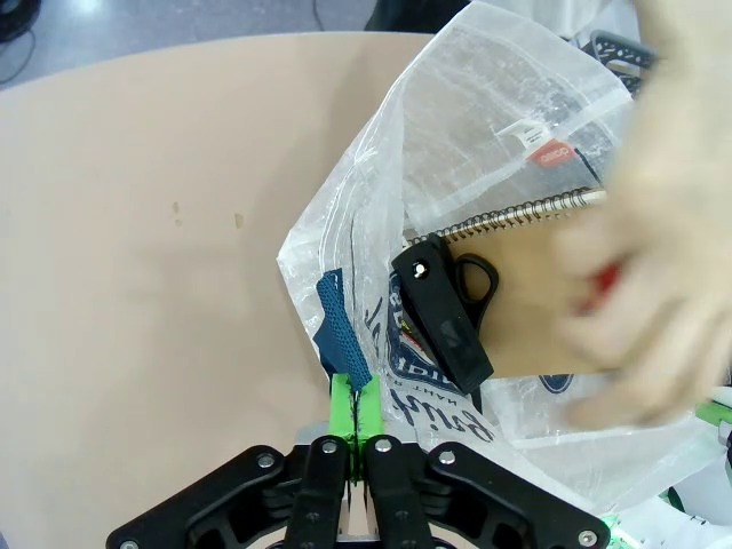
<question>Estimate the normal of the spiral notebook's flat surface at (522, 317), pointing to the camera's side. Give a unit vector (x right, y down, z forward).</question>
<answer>x=-0.59, y=0.44, z=-0.68</answer>
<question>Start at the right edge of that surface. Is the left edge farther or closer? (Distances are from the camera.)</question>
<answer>farther</answer>
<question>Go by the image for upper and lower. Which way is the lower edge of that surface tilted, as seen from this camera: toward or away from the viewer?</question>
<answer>away from the viewer</answer>
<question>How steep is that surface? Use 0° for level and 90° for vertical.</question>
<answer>60°</answer>
